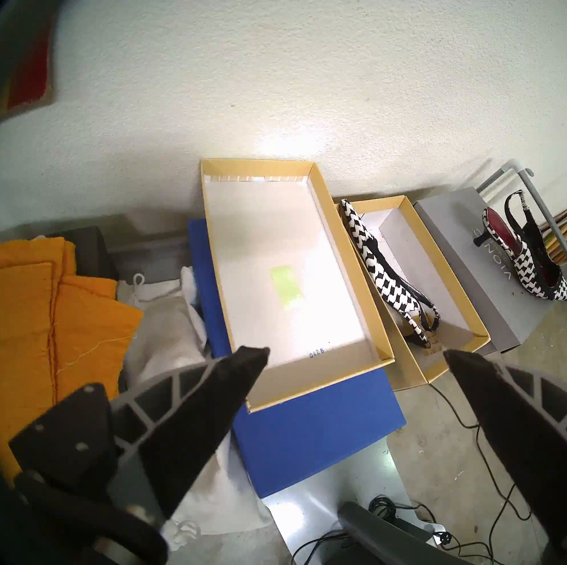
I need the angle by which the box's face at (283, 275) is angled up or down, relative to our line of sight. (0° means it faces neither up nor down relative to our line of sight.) Up by 27 degrees.
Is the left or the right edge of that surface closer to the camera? The left edge.
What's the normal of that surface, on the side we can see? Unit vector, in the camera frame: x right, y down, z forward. [0.14, -0.43, -0.89]
